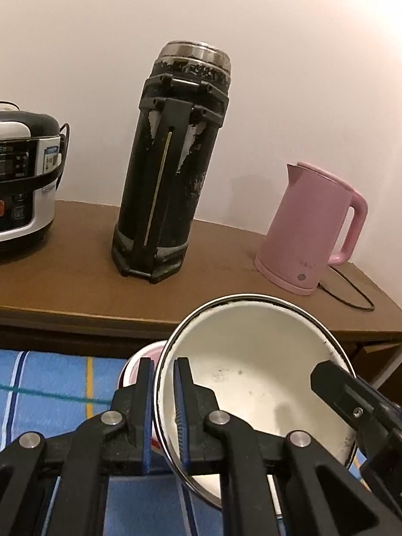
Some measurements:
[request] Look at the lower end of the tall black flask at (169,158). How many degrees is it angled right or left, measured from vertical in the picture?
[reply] 13 degrees left
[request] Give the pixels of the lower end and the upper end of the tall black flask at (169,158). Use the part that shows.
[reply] (143,280) and (198,41)
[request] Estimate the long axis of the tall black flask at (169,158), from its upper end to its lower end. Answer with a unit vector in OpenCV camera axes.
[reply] x=-0.28, y=0.87, z=0.41
